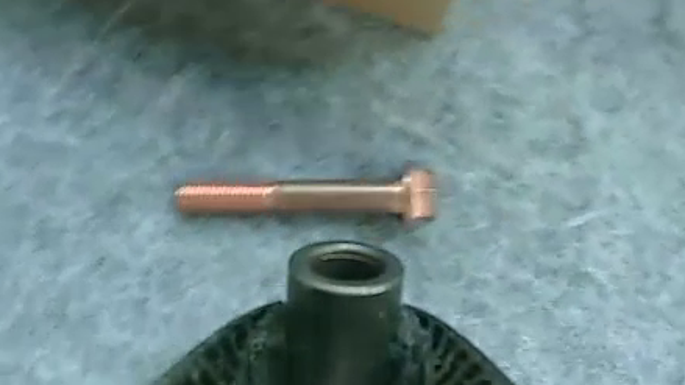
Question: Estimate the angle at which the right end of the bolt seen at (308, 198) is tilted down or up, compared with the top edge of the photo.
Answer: Up by 1°.

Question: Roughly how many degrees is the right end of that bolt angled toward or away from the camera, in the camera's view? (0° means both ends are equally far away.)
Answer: Toward the camera by 11°.

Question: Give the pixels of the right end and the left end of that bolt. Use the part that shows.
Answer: (436, 196) and (175, 199)

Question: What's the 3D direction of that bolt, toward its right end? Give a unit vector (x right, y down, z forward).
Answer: (0.99, -0.01, -0.13)

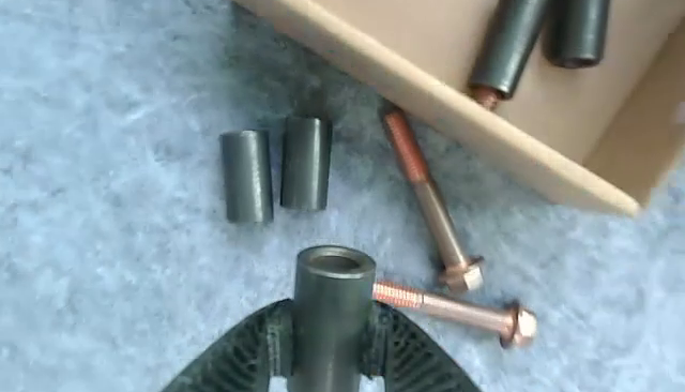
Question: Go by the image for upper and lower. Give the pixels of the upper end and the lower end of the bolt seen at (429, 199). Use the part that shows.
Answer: (389, 108) and (469, 290)

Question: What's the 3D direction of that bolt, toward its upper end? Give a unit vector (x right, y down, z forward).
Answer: (-0.41, -0.91, 0.04)

